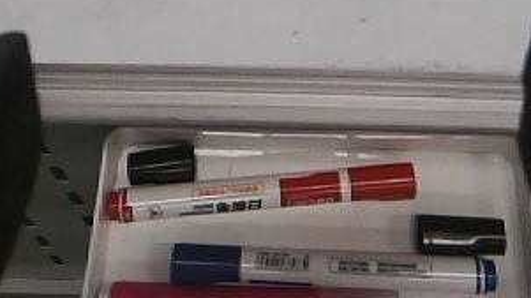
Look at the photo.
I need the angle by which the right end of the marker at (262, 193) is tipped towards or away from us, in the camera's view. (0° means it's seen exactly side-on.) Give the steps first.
Ends: right (415, 180); left (106, 207)
Axis, left to right (right, down, forward): x=1.00, y=-0.07, z=-0.02
Result: towards by 1°
